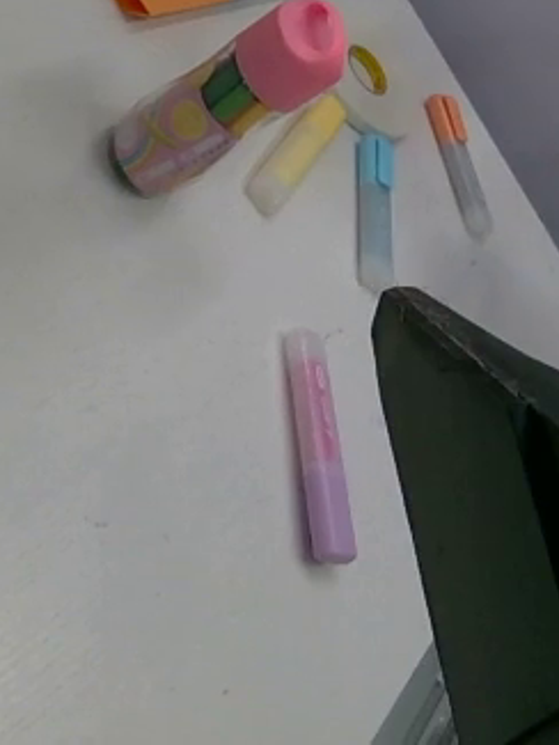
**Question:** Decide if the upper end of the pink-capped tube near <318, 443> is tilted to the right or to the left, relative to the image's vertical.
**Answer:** Left

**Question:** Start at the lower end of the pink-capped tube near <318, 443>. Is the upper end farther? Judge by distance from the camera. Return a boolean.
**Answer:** True

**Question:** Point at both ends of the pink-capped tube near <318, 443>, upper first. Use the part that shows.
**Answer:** <301, 329> and <335, 563>

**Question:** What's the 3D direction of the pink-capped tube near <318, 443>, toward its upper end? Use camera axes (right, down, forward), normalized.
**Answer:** x=-0.11, y=-0.92, z=0.39

